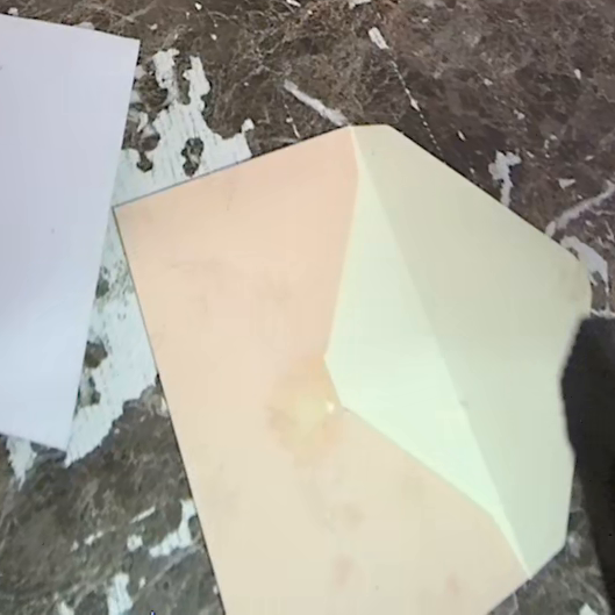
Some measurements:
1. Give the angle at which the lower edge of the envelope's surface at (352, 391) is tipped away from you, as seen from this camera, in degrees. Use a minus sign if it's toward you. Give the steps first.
Normal (right, down, forward): (0.45, -0.14, -0.88)
Result: -5
